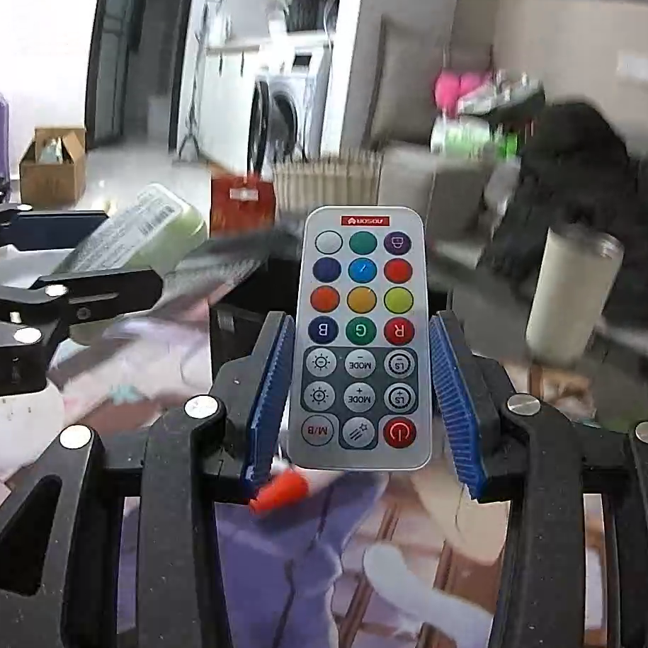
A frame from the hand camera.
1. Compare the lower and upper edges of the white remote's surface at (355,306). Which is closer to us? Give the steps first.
Normal (right, down, forward): x=-0.11, y=-0.34, z=-0.93
Result: lower
